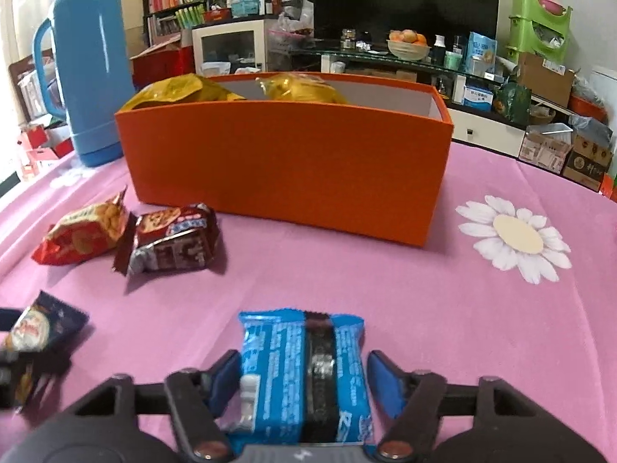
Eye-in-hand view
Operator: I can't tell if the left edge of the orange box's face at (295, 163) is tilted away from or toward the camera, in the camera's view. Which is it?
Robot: Away.
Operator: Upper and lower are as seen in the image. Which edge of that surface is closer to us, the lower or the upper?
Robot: Upper.
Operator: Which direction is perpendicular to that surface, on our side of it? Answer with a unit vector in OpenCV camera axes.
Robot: [-0.28, 0.57, -0.77]
